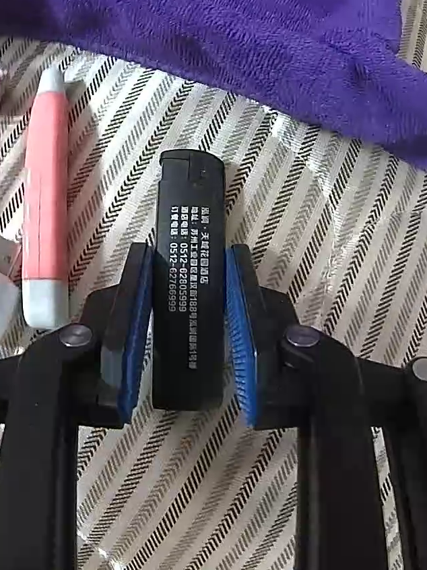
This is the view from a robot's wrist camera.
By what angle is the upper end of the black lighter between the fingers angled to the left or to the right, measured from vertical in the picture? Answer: 3 degrees right
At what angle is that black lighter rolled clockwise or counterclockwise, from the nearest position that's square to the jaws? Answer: 3 degrees CW
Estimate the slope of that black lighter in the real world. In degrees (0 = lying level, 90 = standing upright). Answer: 2 degrees
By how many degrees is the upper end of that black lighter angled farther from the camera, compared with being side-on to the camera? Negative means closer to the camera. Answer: 4
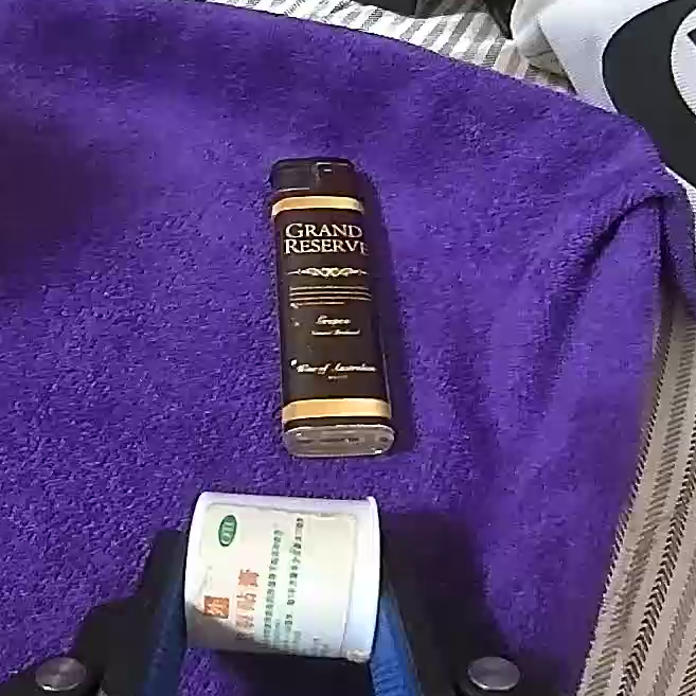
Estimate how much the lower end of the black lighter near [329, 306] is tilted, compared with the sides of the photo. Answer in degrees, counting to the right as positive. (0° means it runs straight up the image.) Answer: 6
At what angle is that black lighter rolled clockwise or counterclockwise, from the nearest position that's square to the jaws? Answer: 3 degrees CCW
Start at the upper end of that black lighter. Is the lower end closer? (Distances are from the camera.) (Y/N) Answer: Y
